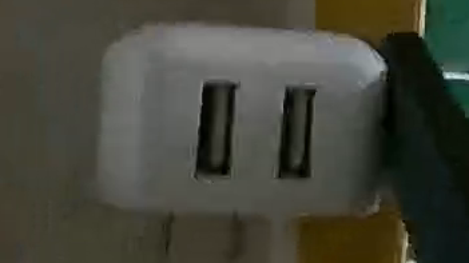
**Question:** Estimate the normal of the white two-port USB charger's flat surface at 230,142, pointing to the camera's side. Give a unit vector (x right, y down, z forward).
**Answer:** (0.08, 0.18, -0.98)

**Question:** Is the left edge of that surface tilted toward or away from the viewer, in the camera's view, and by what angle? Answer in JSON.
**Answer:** {"direction": "toward", "degrees": 4}

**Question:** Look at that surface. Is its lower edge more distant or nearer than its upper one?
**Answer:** More distant

